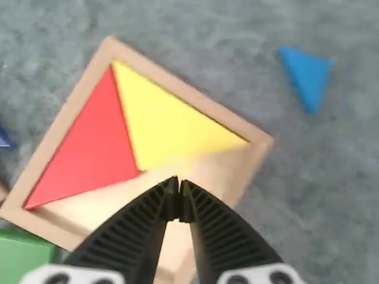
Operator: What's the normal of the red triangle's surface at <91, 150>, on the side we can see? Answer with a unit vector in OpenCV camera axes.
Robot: [0.08, 0.01, -1.00]
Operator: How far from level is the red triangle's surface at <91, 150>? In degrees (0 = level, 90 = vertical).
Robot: 1 degree
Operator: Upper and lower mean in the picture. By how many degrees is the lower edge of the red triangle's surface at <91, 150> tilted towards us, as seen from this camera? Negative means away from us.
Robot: -2
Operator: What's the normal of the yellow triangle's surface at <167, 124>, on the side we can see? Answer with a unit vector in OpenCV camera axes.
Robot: [0.09, 0.01, -1.00]
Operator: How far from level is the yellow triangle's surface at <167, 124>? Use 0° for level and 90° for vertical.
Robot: 0 degrees
